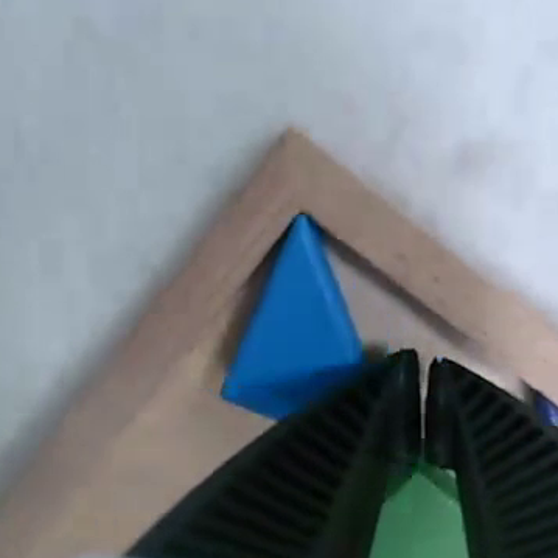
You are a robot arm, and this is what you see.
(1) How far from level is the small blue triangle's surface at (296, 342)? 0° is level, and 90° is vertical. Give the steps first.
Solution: Normal (right, down, forward): x=-0.17, y=0.21, z=-0.96
Up: x=-0.21, y=0.23, z=-0.95
Result: 2°.
